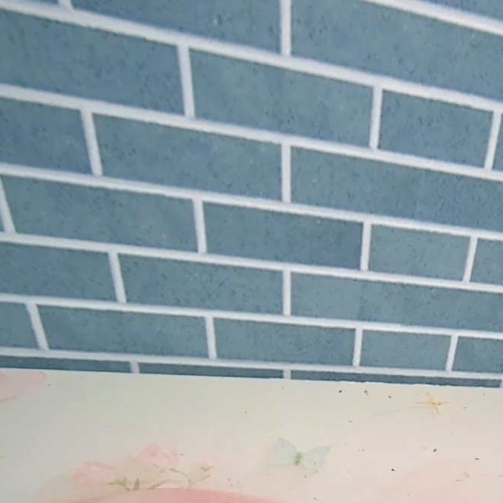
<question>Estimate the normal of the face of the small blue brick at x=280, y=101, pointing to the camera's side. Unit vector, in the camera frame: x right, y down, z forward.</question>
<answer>(-0.05, 0.27, -0.96)</answer>
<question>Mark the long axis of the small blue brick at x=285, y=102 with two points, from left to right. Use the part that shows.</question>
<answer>x=192, y=85 and x=370, y=119</answer>
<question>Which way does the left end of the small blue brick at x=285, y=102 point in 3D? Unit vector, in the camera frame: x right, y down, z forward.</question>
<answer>(-1.00, -0.03, 0.04)</answer>
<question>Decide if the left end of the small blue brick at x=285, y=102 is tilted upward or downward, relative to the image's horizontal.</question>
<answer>up</answer>
